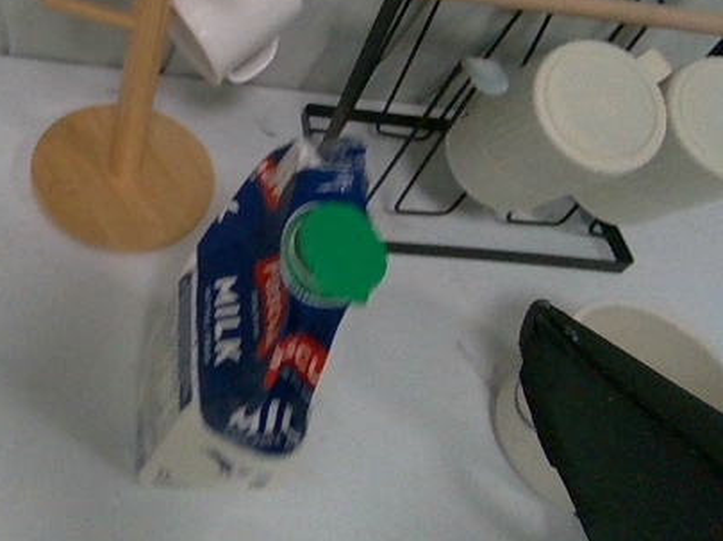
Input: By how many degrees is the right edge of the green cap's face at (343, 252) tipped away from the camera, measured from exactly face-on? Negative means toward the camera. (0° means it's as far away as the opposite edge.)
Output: 28
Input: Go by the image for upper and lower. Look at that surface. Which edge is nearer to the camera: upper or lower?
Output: the lower edge
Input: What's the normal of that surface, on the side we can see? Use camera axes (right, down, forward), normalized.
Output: [0.44, -0.46, -0.77]
